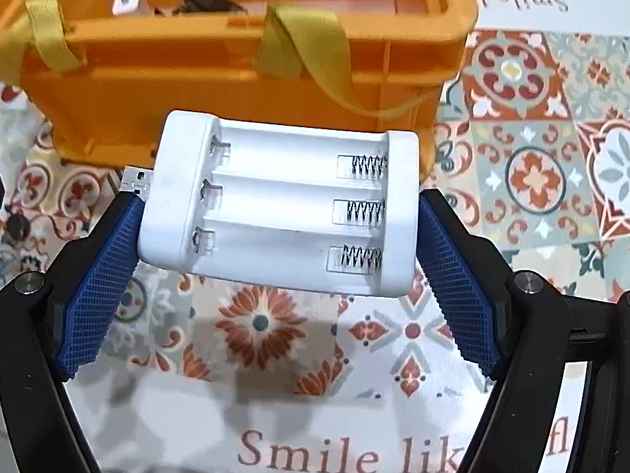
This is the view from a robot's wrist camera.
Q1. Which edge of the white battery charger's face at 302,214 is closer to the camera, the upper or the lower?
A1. lower

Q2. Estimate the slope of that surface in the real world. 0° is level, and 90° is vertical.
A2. 13 deg

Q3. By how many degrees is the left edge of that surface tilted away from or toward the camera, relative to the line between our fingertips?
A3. 4 deg away

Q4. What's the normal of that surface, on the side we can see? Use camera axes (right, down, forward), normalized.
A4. [0.02, -0.11, -0.99]

